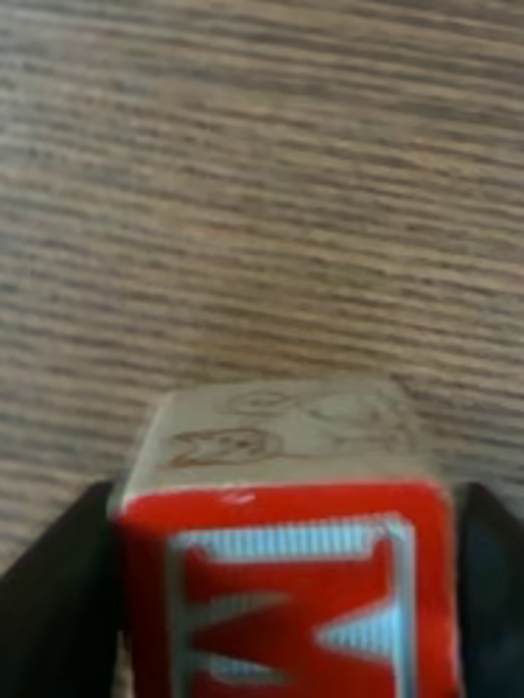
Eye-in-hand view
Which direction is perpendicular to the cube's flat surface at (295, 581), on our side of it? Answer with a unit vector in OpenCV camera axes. (-0.04, 0.29, -0.95)
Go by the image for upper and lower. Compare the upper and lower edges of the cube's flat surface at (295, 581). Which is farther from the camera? lower
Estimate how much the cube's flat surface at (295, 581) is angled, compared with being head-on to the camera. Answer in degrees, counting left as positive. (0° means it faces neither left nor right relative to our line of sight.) 0
